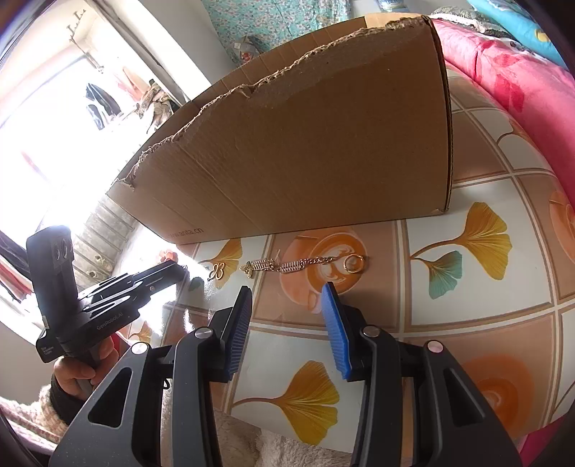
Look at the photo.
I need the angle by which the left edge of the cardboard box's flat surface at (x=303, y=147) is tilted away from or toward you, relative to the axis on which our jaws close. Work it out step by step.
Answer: Normal (right, down, forward): (-0.19, 0.85, -0.50)
Line between the fingertips: (1.00, 0.00, 0.01)
Result: away by 11°
